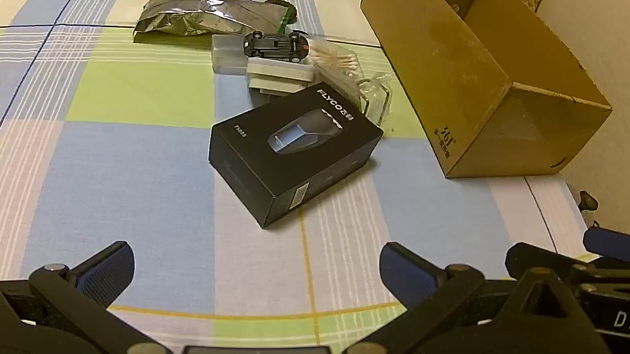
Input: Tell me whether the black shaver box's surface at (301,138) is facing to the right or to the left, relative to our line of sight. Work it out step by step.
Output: Normal (right, down, forward): (0.29, -0.55, -0.78)
Result: to the right
